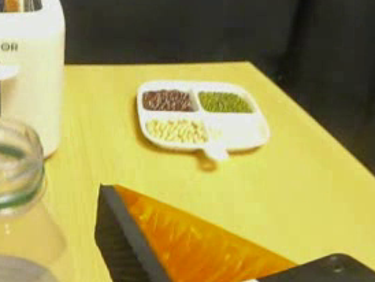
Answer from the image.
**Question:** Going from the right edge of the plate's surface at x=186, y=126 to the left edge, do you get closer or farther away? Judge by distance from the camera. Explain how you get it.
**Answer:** Normal (right, down, forward): [0.18, -0.79, -0.59]
Result: closer

